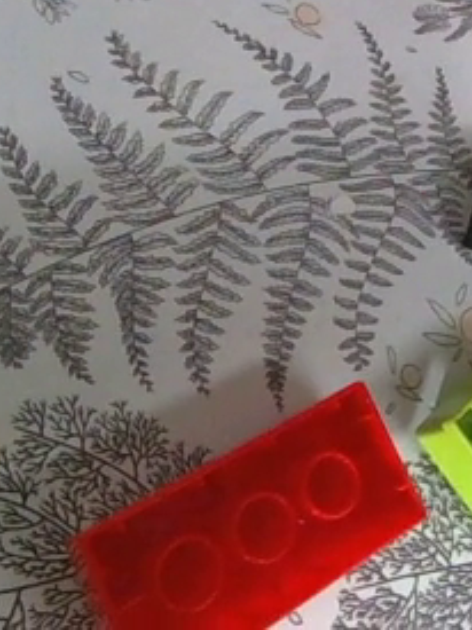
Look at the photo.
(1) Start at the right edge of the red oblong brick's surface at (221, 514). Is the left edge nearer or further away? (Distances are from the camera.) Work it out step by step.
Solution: Normal (right, down, forward): [0.27, -0.23, -0.94]
Result: nearer
